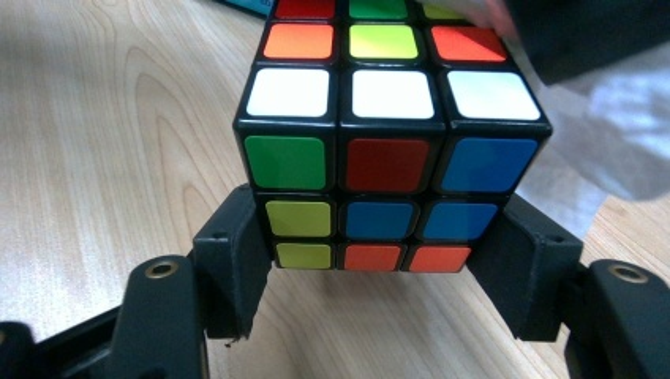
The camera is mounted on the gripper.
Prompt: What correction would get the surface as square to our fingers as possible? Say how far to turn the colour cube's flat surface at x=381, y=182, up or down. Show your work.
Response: Normal (right, down, forward): (-0.01, 0.76, -0.65)
Fingers: (-0.01, -0.31, 0.95)
Result: Turn it up by 31 degrees

